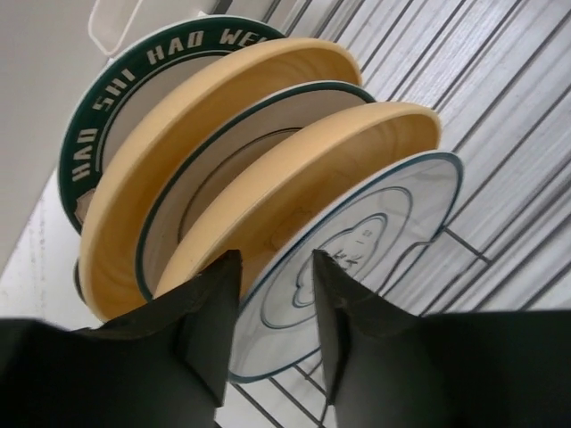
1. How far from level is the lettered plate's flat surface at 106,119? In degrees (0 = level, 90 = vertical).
80 degrees
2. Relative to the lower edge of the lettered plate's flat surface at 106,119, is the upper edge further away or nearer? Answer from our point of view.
nearer
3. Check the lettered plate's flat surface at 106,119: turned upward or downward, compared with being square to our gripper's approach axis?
downward
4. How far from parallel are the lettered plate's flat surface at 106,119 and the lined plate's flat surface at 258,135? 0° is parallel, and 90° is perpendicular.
14 degrees
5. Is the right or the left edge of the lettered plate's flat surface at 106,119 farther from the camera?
the right edge
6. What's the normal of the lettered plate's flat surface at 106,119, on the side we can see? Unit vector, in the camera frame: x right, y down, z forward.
[0.67, 0.65, -0.37]
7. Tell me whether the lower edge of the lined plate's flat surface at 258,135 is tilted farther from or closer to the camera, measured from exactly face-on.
farther from the camera
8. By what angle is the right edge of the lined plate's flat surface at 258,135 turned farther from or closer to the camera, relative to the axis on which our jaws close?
33 degrees farther from the camera
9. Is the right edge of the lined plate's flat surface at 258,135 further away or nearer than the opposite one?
further away
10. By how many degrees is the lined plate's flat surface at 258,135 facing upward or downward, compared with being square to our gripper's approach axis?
2 degrees upward
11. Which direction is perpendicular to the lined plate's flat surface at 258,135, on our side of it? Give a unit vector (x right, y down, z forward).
[0.54, 0.62, -0.56]
